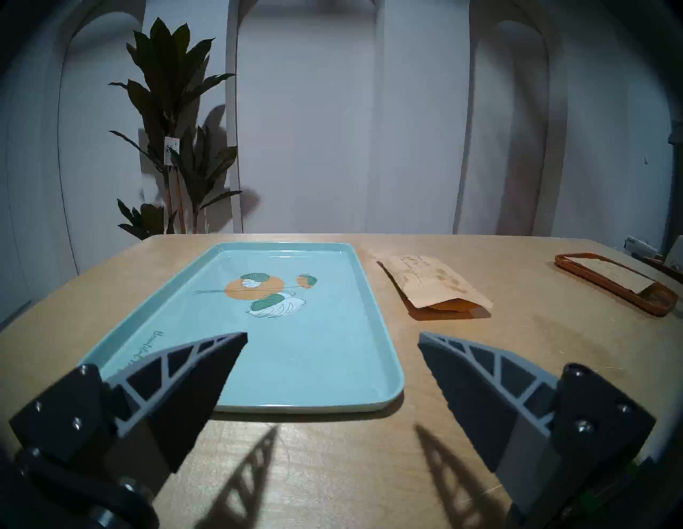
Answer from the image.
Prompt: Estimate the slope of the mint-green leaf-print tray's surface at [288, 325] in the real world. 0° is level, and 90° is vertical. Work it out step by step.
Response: Normal (right, down, forward): (0.03, -0.93, -0.36)
Up: (0.03, -0.93, -0.36)
Result: 0 deg

